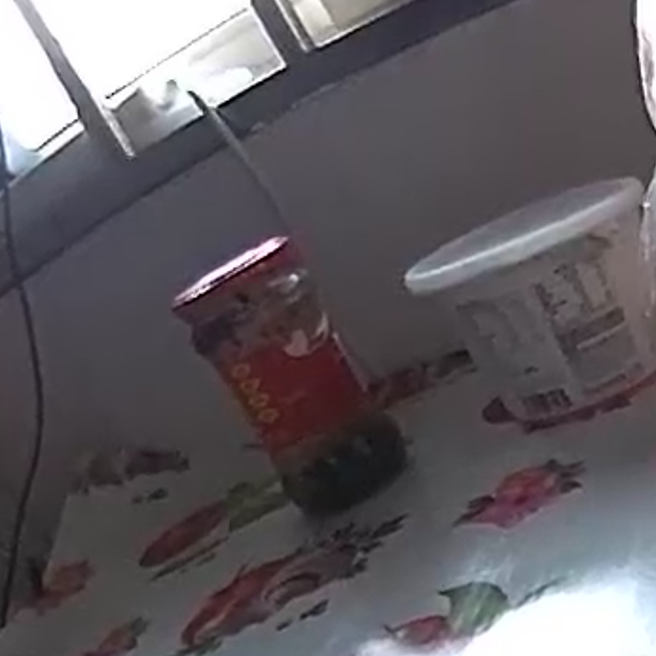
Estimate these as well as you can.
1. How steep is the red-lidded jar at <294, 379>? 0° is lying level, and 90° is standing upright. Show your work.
Ends: upper <223, 263>; lower <365, 496>
Axis, lower to upper (right, down, forward): x=-0.49, y=-0.85, z=-0.16
Up: x=-0.49, y=-0.86, z=-0.15
Result: 90°
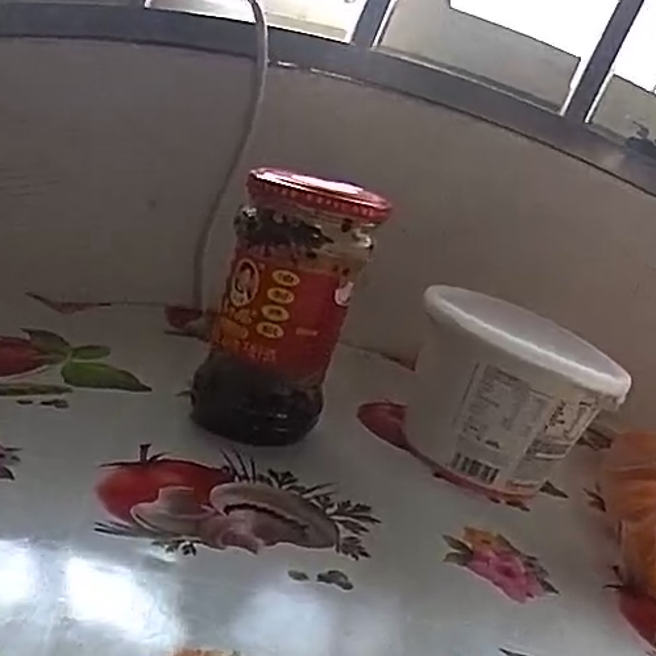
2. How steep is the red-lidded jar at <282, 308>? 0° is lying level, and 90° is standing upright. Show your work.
Ends: upper <315, 176>; lower <251, 443>
Axis, lower to upper (right, down, forward): x=0.23, y=-0.93, z=-0.27
Up: x=0.29, y=-0.92, z=-0.28
Result: 87°
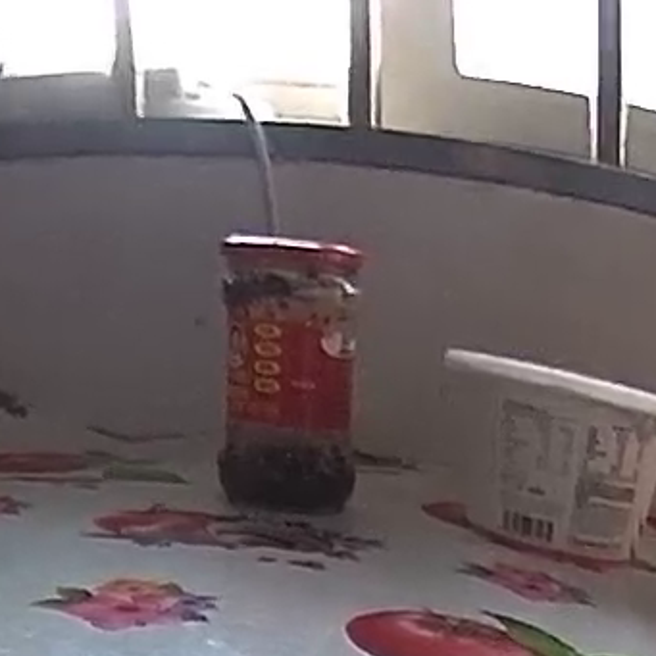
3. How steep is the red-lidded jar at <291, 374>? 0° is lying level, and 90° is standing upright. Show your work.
Ends: upper <294, 238>; lower <286, 511>
Axis, lower to upper (right, down, forward): x=0.08, y=-1.00, z=-0.06
Up: x=0.07, y=-1.00, z=-0.04
Result: 89°
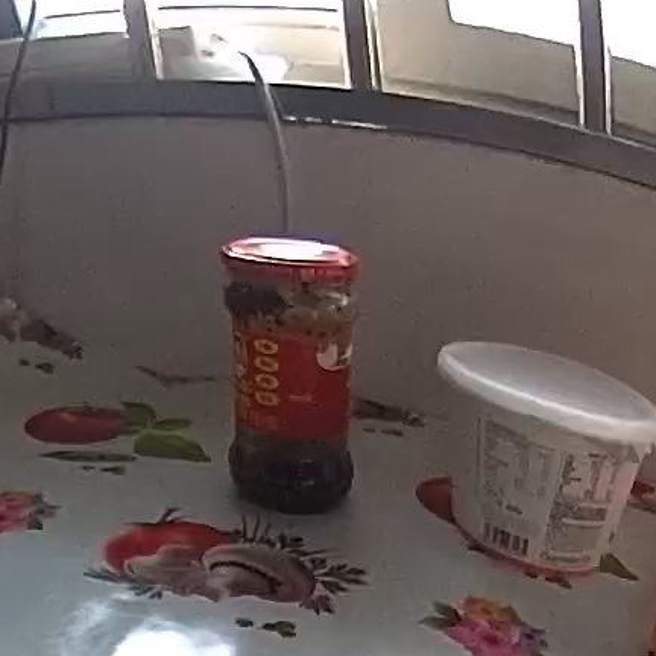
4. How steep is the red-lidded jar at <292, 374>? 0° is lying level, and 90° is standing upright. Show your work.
Ends: lower <290, 512>; upper <287, 237>
Axis, upper to lower (right, down, forward): x=-0.05, y=0.97, z=0.23
Up: x=0.05, y=-0.97, z=-0.25
Result: 88°
